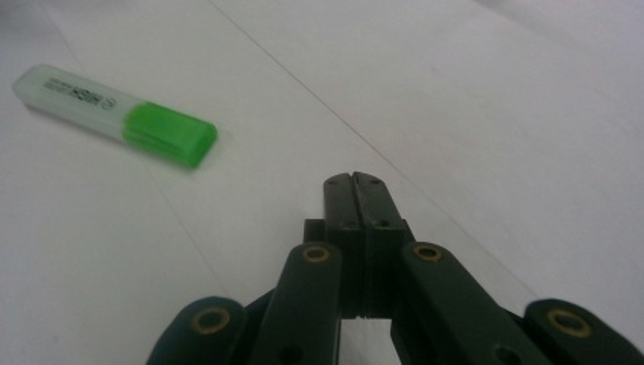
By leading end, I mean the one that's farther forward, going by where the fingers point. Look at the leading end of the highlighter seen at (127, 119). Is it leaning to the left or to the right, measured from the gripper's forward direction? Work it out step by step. Ends: left (15, 77); right (211, 151)
Axis, right to left (right, down, forward): x=-0.91, y=-0.33, z=0.24
Fingers: x=-0.01, y=-0.30, z=0.96
Result: To the left
